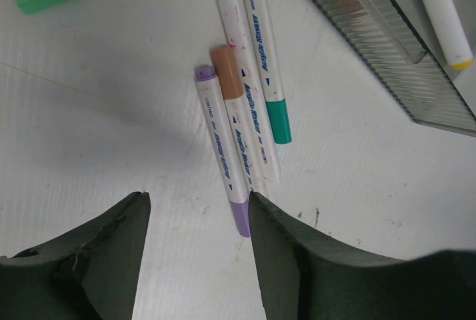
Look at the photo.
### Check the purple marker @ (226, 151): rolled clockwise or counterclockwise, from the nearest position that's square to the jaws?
counterclockwise

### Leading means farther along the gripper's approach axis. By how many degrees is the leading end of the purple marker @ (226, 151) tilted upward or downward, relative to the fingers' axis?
62 deg upward

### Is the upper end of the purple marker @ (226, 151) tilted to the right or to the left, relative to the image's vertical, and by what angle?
14 deg to the left

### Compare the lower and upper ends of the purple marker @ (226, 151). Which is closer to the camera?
the upper end

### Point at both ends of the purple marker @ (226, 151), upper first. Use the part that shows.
(203, 65) and (248, 237)

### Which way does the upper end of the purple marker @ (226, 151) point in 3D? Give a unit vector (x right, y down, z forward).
x=-0.22, y=-0.90, z=-0.39

